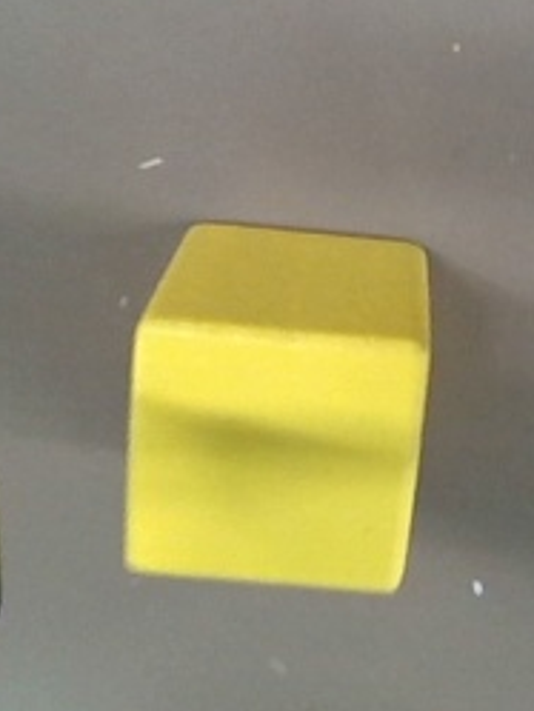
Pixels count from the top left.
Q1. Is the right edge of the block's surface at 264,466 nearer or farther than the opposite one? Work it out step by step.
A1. Normal (right, down, forward): x=-0.13, y=0.42, z=-0.90
Result: nearer

